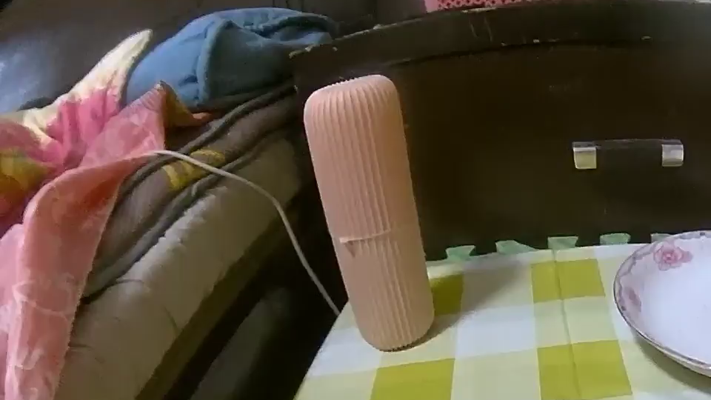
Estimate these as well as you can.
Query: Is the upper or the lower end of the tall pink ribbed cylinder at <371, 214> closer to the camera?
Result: Upper.
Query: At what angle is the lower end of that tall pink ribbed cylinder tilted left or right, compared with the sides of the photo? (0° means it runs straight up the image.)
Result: 12 degrees right.
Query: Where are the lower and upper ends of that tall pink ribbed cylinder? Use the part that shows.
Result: <404, 349> and <347, 80>
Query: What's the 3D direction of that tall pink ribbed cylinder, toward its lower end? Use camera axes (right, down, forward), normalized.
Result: [0.24, 0.93, 0.29]
